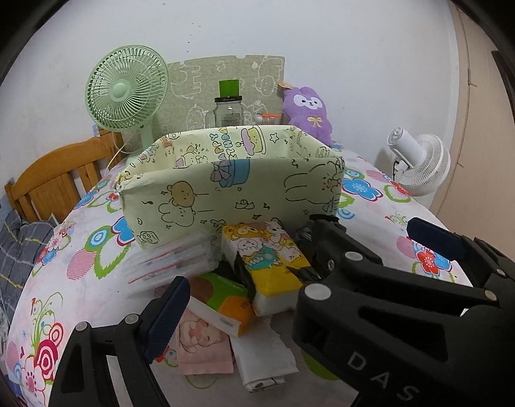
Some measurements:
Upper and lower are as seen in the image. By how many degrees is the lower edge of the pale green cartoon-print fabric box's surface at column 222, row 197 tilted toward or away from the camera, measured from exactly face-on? Away by 32 degrees
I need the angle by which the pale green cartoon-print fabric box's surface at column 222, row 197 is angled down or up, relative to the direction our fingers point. Down by 25 degrees
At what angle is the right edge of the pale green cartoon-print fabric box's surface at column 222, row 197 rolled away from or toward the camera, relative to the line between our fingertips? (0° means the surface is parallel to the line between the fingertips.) Away by 9 degrees
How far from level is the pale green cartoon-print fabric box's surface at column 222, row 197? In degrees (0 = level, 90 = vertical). 88 degrees
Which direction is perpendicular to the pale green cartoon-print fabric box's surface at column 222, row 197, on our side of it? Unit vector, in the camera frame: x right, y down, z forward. [0.15, 0.55, -0.82]
